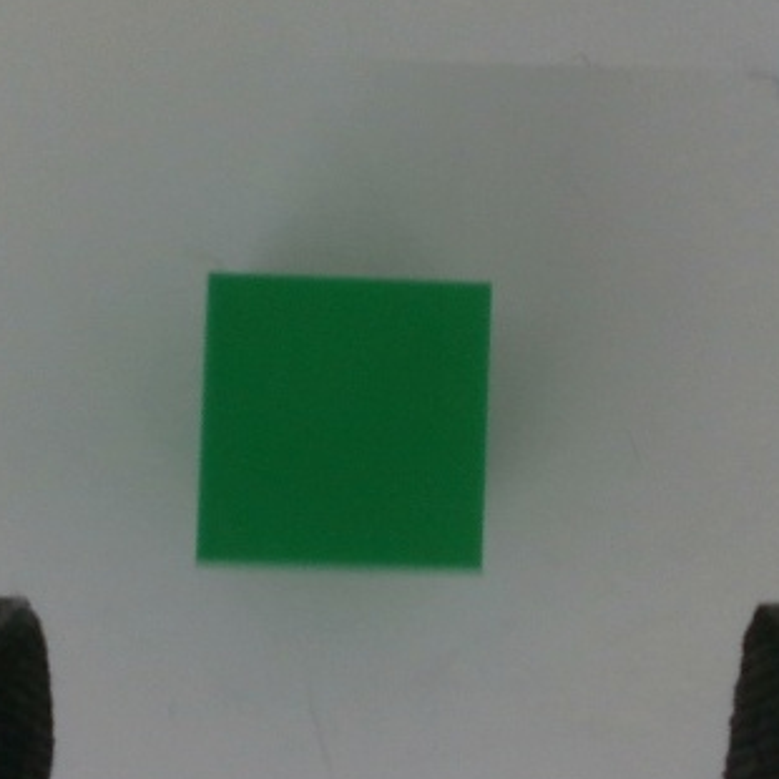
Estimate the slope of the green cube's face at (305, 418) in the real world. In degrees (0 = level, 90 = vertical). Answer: 9°
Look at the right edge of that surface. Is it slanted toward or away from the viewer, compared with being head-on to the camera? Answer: away
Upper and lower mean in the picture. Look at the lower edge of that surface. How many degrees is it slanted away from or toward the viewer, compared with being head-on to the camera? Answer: 6° away
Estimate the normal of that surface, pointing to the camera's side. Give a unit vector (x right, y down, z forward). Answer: [0.22, 0.08, -0.97]
